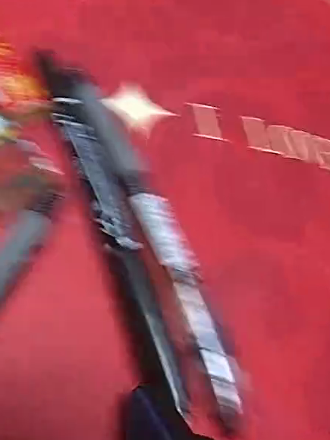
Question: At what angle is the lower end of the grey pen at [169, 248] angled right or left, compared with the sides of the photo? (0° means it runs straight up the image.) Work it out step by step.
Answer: Ends: lower [240, 429]; upper [77, 76]
Result: 25° right

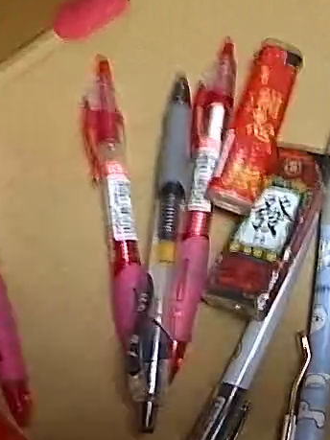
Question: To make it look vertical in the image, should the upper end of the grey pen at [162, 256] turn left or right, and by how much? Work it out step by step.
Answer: Ends: upper [183, 76]; lower [138, 432]
Result: Turn it 7° left

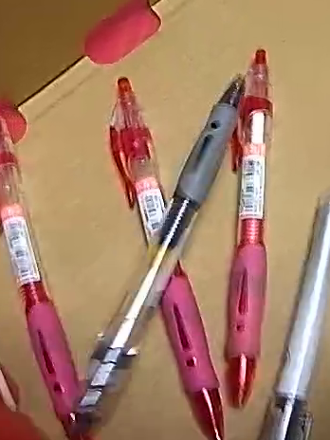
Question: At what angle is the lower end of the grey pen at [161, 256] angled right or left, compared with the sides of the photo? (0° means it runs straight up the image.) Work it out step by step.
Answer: Ends: lower [79, 431]; upper [240, 77]
Result: 24° left

